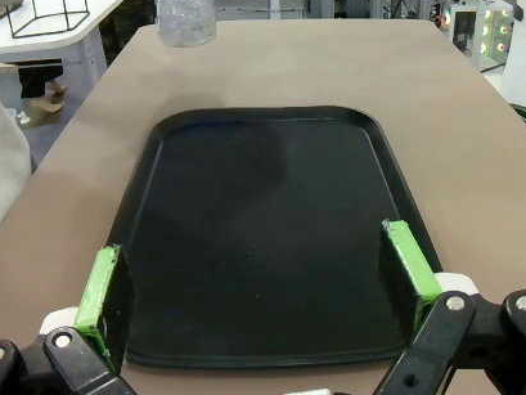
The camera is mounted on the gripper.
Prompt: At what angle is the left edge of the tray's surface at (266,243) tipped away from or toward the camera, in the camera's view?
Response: away by 1°

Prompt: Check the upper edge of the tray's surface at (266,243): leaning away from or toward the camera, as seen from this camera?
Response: away

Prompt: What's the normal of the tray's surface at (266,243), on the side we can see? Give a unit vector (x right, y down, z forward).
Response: (-0.02, -0.77, -0.64)

